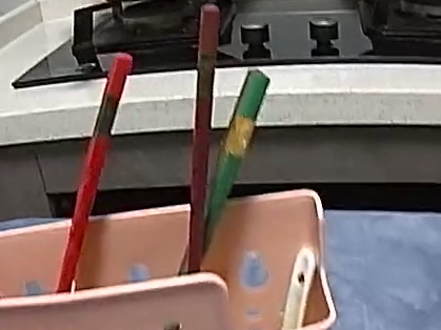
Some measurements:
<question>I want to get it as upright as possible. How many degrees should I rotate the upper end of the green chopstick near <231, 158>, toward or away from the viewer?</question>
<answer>Turn it 15° toward the viewer.</answer>
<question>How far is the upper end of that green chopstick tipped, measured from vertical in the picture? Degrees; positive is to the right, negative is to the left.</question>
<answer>18</answer>
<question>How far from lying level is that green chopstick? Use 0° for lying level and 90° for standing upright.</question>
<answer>62°.</answer>
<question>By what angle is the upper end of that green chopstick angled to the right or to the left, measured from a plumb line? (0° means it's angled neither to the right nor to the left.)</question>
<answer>25° right.</answer>
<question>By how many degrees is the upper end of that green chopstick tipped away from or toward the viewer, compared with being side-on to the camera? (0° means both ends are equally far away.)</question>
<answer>9° toward.</answer>
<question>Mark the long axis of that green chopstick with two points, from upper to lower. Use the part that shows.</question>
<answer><260, 70> and <202, 248></answer>
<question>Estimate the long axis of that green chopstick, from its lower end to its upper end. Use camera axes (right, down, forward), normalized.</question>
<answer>[0.29, -0.94, -0.17]</answer>
